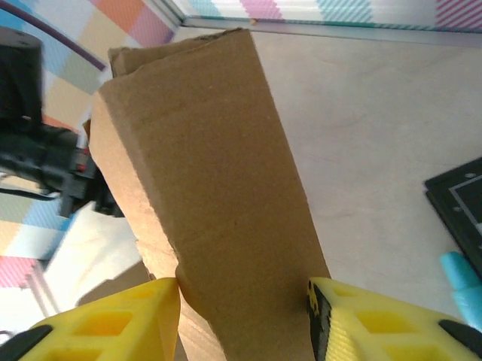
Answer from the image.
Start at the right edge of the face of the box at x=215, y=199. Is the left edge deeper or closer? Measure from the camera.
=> closer
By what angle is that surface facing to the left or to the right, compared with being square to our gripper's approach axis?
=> 24° right
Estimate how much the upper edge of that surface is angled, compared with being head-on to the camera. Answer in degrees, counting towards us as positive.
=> 11
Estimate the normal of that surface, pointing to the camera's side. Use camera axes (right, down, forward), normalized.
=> x=0.39, y=0.12, z=-0.91
